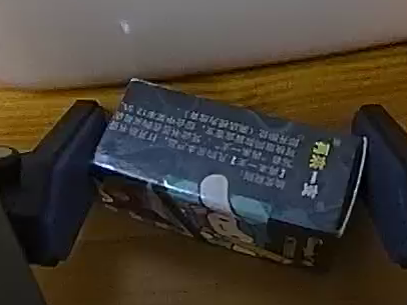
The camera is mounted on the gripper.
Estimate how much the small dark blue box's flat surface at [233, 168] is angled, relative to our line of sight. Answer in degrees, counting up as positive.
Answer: 28
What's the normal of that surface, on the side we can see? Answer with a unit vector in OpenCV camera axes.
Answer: [-0.02, -0.48, -0.88]
